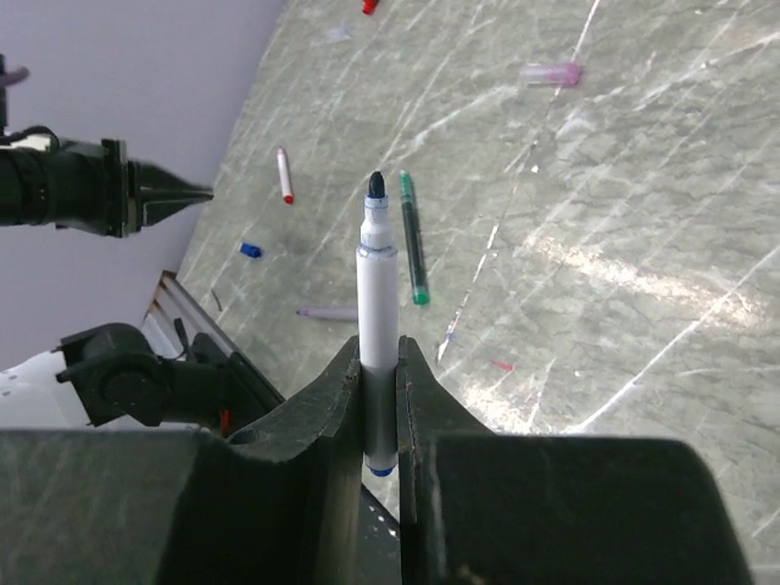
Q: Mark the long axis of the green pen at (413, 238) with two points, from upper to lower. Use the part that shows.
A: (404, 170) and (421, 305)
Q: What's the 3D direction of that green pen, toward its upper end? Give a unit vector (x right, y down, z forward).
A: [-0.09, -0.92, 0.39]
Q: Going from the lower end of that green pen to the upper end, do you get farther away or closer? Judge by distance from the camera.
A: Farther away.
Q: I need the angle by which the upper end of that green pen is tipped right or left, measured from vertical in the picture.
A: 7° left.
